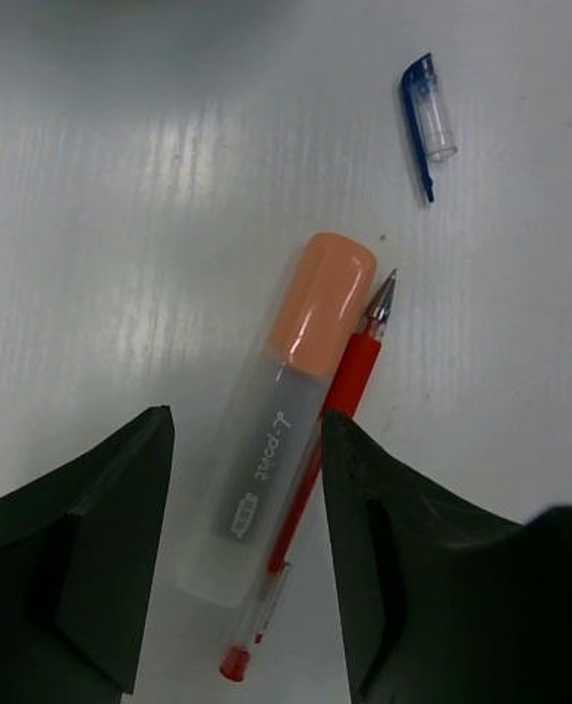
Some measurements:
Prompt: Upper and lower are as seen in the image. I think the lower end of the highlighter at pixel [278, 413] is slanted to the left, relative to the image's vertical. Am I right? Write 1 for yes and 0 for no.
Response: 1

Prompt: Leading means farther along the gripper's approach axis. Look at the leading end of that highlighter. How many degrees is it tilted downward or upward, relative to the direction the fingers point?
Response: upward by 42°

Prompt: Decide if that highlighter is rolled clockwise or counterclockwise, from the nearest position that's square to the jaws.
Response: clockwise

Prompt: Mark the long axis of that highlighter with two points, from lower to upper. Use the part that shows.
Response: [204, 598] and [348, 238]

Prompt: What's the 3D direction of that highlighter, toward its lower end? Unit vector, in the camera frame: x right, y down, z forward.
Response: (-0.37, 0.93, 0.01)

